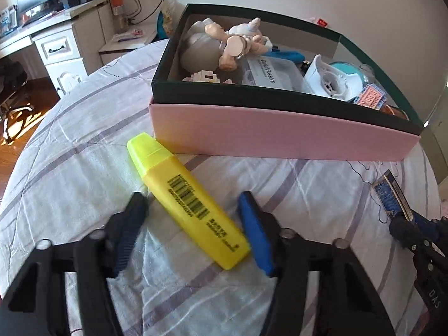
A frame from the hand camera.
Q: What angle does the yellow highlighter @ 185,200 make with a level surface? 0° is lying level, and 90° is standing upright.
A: 5°
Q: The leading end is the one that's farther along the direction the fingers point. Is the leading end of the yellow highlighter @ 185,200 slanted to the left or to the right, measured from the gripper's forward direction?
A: to the left
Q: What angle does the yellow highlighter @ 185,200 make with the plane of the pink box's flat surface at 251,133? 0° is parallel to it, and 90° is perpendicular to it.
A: 46°
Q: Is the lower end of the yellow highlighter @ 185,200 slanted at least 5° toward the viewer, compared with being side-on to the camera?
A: yes
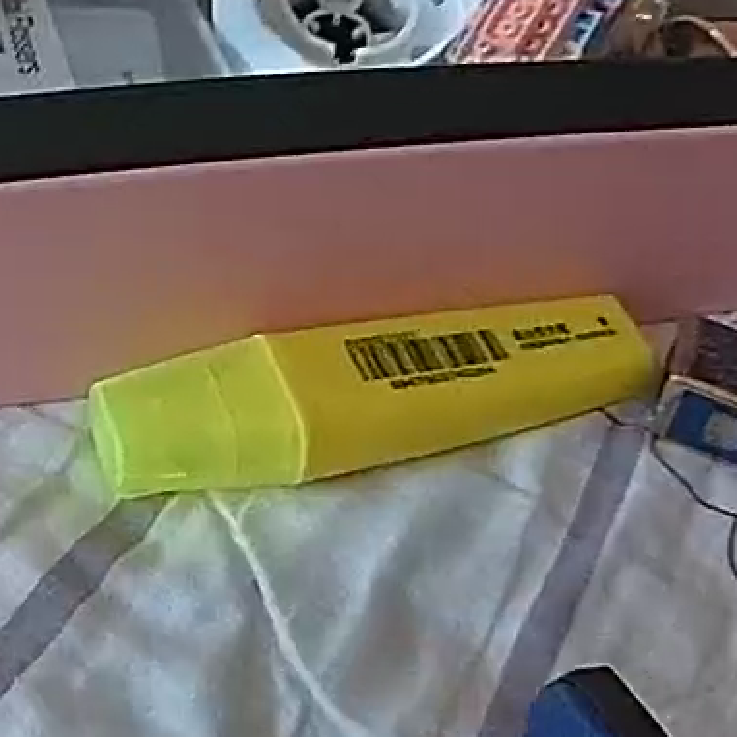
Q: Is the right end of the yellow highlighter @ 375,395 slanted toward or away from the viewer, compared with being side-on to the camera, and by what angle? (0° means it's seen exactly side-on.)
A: 27° away from the viewer
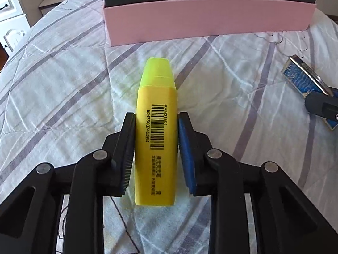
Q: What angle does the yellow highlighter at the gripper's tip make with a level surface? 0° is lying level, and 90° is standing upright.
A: 11°
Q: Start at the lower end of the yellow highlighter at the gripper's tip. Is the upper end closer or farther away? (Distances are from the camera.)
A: farther away
